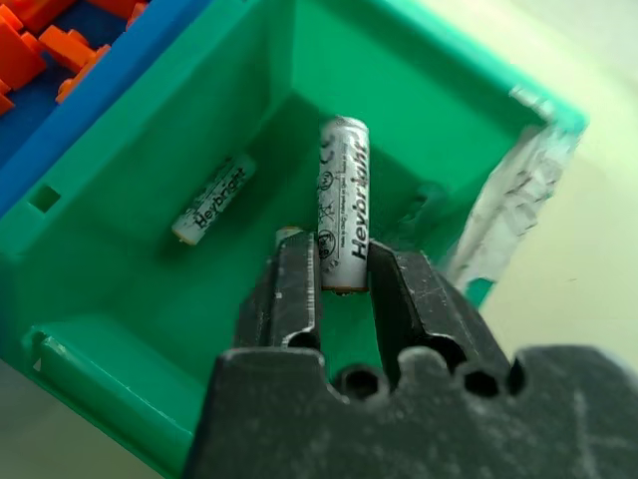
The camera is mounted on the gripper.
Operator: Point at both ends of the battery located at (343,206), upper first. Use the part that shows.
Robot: (345,117) and (342,293)
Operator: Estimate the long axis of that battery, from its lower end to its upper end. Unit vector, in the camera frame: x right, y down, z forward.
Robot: x=0.04, y=-0.94, z=0.34
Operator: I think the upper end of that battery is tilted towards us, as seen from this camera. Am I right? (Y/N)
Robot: N
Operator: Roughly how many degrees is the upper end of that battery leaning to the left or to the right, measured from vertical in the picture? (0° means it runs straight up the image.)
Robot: 1° right
